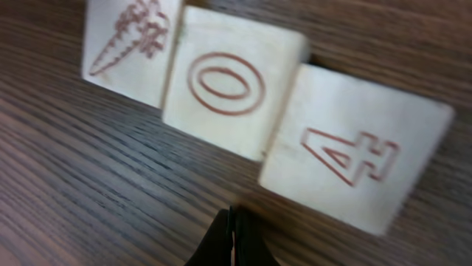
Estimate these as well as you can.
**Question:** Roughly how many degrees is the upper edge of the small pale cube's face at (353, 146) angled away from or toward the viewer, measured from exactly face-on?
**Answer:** 14° toward the viewer

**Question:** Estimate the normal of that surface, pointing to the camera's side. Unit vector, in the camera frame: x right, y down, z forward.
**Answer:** [-0.33, 0.19, -0.93]

